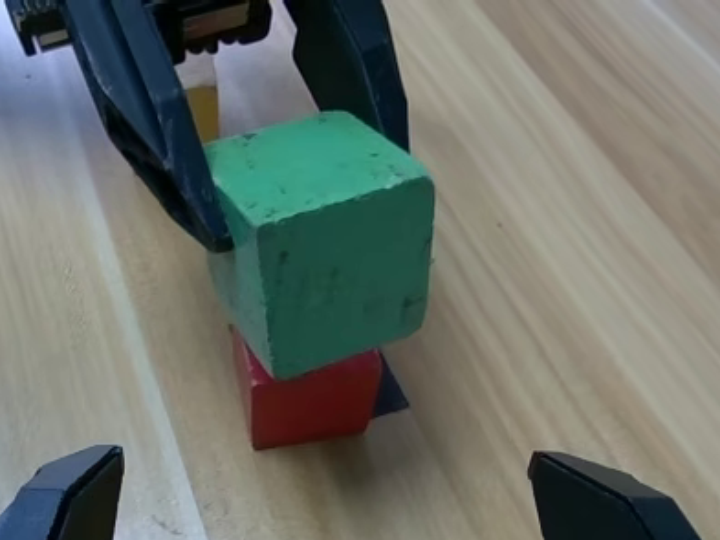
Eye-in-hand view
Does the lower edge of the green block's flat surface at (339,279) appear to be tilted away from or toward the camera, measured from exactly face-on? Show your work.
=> Normal (right, down, forward): [0.44, 0.51, -0.74]
Result: Away
